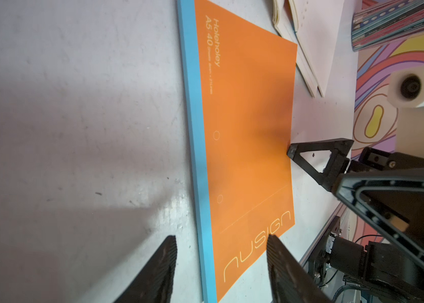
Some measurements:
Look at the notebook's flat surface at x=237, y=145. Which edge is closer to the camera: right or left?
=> Left.
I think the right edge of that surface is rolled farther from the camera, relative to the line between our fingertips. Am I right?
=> Yes.
